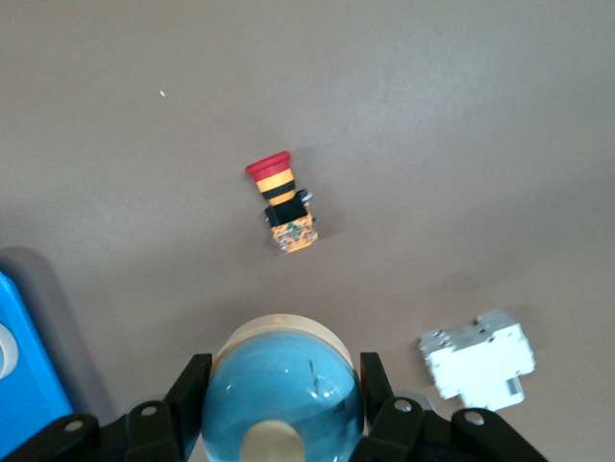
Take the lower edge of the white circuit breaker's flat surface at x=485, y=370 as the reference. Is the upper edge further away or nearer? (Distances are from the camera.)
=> Nearer.
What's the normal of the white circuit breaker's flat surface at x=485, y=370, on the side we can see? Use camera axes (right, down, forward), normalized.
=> x=-0.06, y=0.15, z=-0.99
